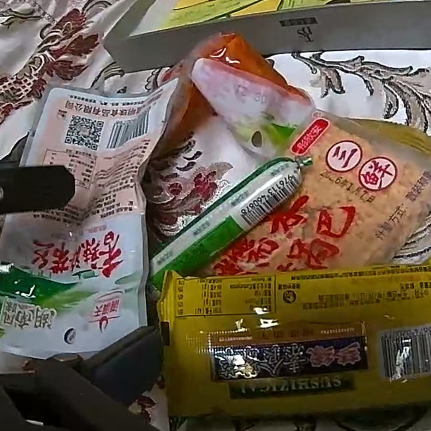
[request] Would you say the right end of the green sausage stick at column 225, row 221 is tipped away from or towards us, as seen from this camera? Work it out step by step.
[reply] Ends: right column 302, row 161; left column 148, row 282
Axis, left to right (right, down, forward): (0.78, -0.61, -0.16)
Result: Towards us
